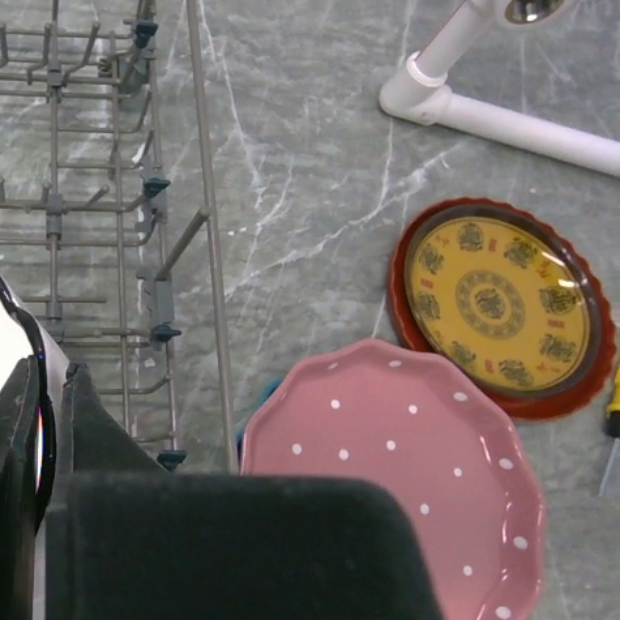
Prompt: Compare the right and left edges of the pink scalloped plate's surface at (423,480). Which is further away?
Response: Right.

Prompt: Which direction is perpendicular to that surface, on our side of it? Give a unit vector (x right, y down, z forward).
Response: [0.45, -0.24, -0.86]

